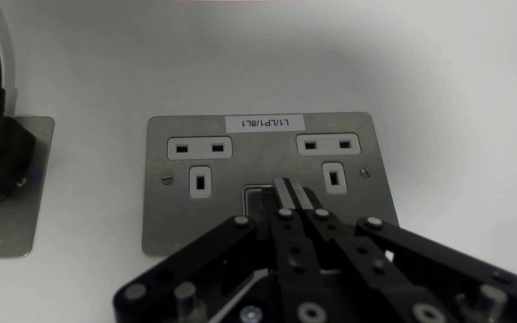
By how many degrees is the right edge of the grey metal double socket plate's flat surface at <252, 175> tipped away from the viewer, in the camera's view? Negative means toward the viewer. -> 7
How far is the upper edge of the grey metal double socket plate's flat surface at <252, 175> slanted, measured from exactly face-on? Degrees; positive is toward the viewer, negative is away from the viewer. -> -19
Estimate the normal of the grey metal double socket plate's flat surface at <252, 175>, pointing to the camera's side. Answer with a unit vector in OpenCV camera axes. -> [0.13, -0.36, -0.92]
